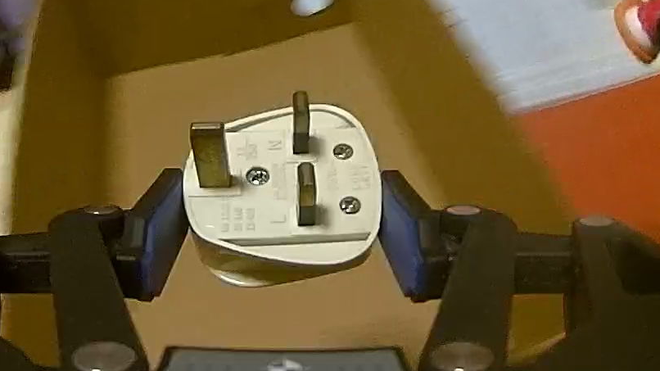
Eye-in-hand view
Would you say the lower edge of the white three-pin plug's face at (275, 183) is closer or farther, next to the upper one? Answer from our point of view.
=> closer
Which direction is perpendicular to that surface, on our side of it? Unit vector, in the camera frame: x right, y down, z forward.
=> (0.05, -0.46, -0.89)
